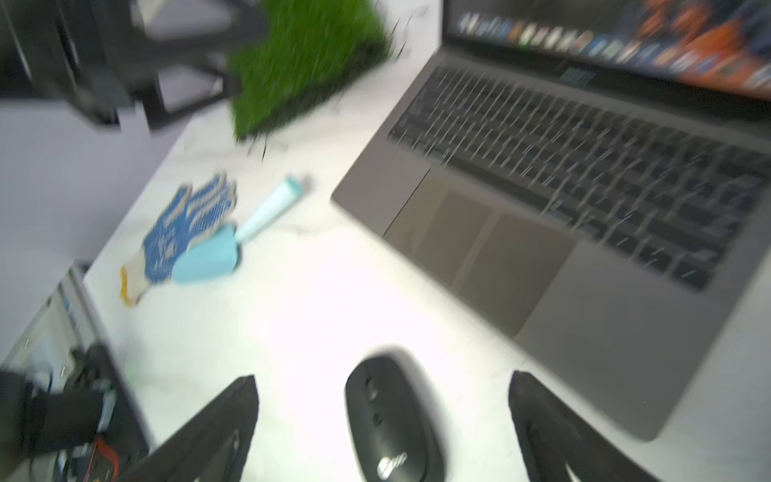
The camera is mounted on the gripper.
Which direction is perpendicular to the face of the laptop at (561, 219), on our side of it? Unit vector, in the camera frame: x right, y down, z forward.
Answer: (-0.38, -0.29, -0.88)
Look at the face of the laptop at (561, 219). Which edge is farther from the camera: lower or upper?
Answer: upper
